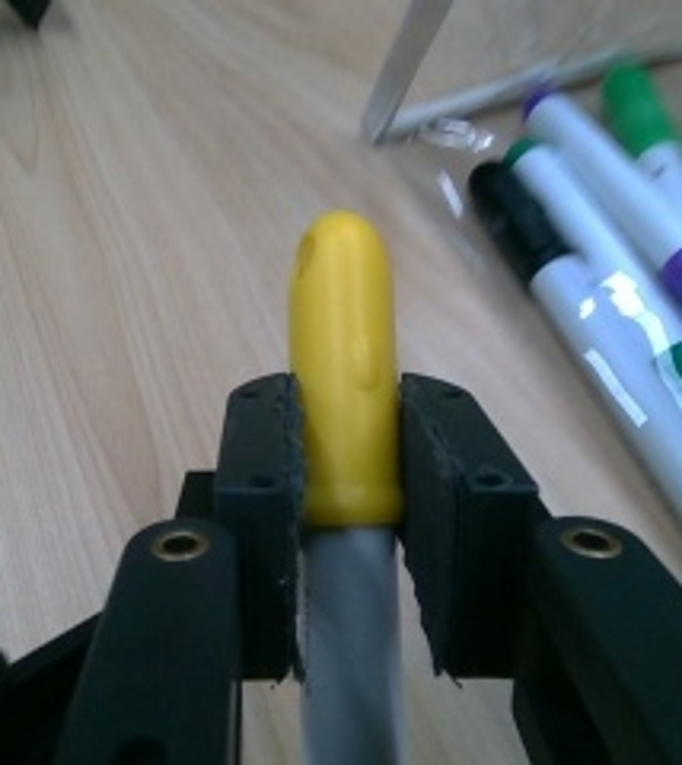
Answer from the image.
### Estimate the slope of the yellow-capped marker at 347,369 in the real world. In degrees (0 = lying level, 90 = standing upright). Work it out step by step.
Ends: upper 338,211; lower 356,525
Axis, lower to upper (right, down, forward): (-0.05, -0.95, 0.32)
Up: (0.06, -0.56, -0.82)
Result: 16°

